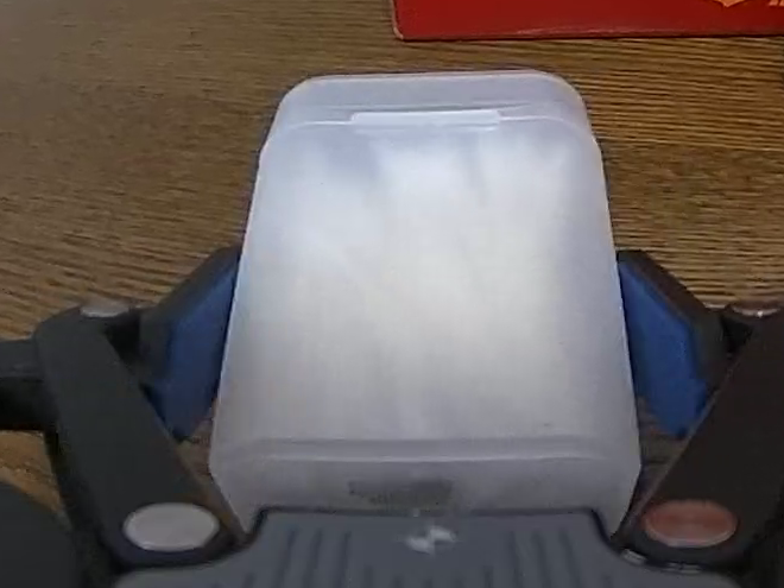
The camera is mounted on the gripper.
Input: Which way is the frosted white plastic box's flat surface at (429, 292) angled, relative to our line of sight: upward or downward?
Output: Up
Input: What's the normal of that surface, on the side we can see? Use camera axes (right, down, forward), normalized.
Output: x=-0.04, y=-0.64, z=-0.76
